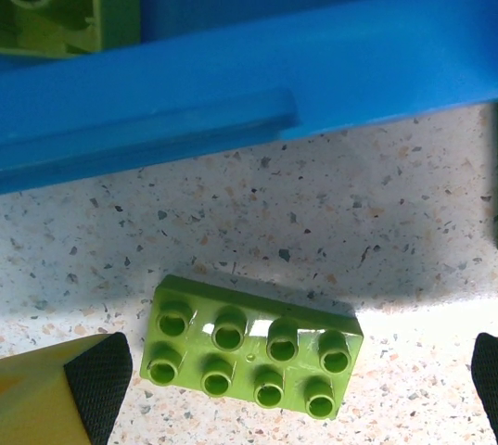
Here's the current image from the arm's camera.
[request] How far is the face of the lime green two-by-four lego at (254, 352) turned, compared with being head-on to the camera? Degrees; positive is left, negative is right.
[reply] 5
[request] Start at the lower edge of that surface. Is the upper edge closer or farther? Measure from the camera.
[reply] Closer
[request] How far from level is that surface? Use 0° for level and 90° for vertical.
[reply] 1 degree
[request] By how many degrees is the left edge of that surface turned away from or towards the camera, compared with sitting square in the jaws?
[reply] Towards by 3 degrees
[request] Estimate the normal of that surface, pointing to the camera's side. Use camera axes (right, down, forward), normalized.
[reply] x=-0.10, y=0.22, z=-0.97
